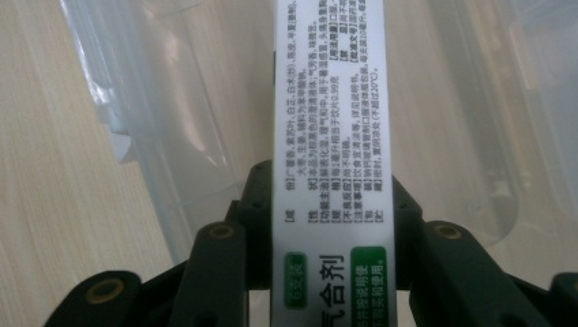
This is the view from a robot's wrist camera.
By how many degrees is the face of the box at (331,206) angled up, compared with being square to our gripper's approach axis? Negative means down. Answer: 27
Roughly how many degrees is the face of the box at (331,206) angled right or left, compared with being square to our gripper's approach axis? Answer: 0 degrees
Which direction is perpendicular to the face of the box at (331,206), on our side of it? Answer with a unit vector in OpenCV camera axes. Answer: (0.01, -0.16, -0.99)
